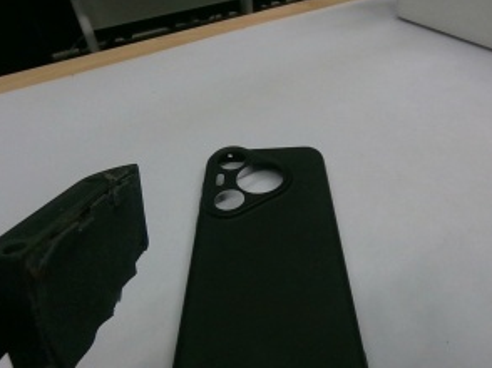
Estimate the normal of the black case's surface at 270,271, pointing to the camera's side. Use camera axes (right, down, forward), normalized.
(-0.10, -0.73, -0.68)

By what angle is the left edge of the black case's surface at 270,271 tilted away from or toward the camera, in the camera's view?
away from the camera by 4 degrees

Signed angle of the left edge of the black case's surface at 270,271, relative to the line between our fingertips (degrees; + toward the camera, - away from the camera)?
-1

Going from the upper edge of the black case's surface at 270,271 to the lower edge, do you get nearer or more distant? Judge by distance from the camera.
nearer

